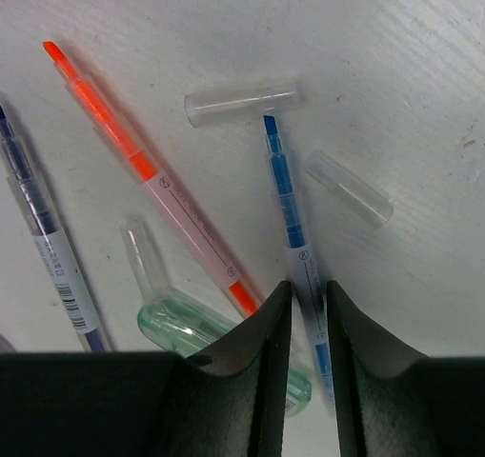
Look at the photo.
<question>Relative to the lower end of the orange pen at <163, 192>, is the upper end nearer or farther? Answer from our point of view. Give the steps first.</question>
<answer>Ends: upper <47, 41>; lower <254, 311>
Axis, lower to upper (right, down, forward): (-0.53, -0.77, -0.35)
Result: Nearer</answer>
